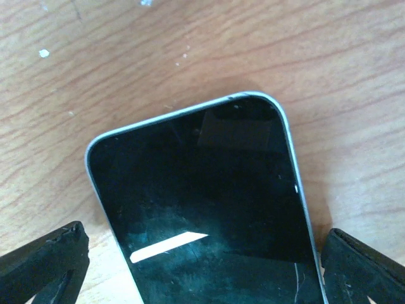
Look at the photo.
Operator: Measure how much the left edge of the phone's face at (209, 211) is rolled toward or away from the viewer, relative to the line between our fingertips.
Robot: 3 degrees away from the viewer
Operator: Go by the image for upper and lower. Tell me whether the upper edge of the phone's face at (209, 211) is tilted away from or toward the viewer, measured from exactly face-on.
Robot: Toward the viewer
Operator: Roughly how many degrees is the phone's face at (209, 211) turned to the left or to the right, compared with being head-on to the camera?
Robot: 3 degrees to the left
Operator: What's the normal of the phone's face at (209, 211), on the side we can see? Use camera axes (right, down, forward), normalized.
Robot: x=-0.08, y=0.25, z=-0.96
